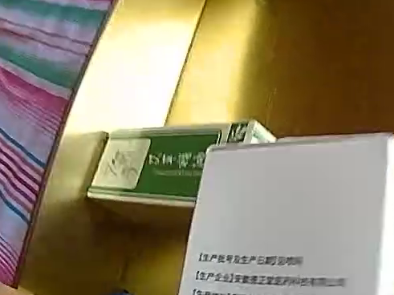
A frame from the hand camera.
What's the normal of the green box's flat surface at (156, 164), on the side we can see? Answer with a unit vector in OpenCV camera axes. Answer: (-0.58, -0.43, -0.70)
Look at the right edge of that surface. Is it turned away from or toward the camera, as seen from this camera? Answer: toward
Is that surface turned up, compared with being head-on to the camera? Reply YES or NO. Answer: YES
